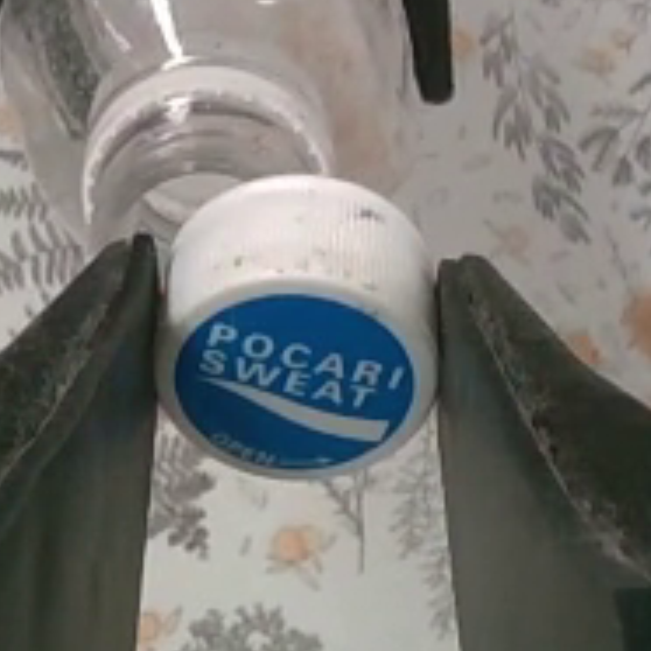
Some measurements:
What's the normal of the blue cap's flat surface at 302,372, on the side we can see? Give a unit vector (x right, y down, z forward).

[-0.02, 0.63, -0.77]

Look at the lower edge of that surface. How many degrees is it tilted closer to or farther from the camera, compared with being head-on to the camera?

Farther from the camera by 41°.

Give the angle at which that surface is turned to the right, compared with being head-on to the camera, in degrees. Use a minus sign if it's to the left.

-2

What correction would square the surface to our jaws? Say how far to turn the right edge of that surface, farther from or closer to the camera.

Turn it farther from the camera by 1°.

